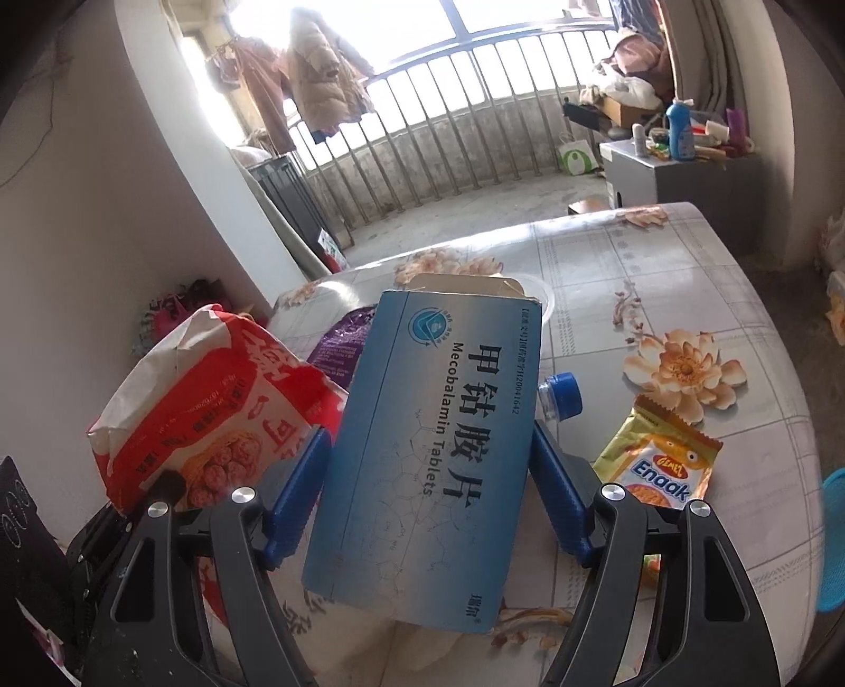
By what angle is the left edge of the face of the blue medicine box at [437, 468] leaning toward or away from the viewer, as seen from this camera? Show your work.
Normal (right, down, forward): (-0.17, -0.44, -0.88)
Result: 8° away from the viewer
